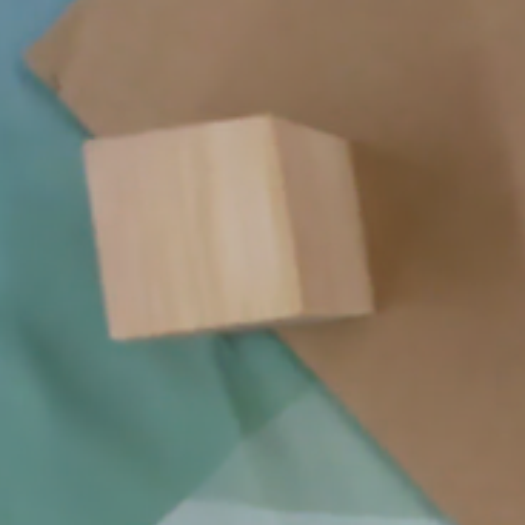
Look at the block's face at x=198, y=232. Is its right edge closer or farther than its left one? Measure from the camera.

closer

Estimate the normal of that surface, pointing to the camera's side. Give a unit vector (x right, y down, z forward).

[-0.41, -0.05, -0.91]

